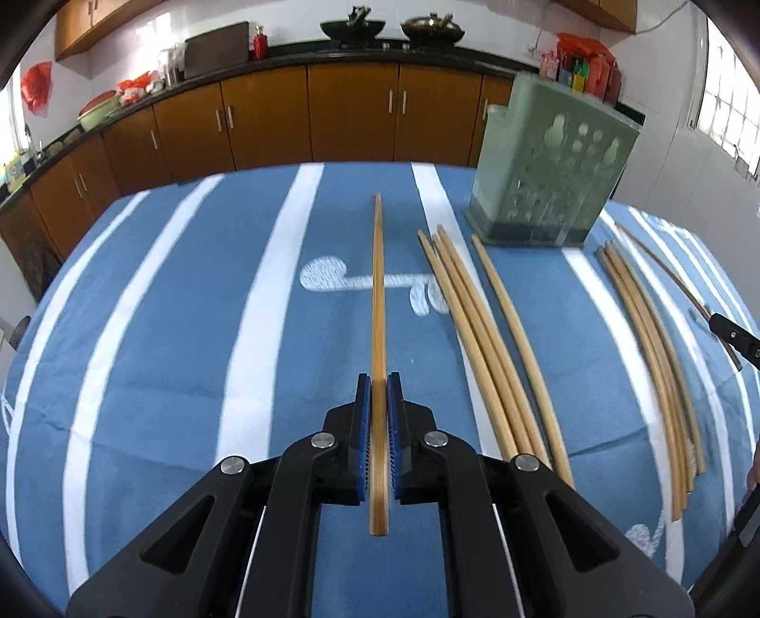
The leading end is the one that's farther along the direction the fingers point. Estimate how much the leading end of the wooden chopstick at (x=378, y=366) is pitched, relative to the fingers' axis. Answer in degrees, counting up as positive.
33

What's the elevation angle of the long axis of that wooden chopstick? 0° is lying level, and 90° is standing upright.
2°

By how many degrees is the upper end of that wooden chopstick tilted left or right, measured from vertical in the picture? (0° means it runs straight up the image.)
0°

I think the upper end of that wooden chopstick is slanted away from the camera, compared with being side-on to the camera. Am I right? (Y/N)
Y

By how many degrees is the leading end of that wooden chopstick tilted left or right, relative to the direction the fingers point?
0°

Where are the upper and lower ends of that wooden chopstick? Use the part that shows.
(x=377, y=193) and (x=380, y=536)

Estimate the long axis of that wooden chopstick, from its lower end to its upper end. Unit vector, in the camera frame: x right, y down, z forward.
[-0.01, -0.75, 0.66]

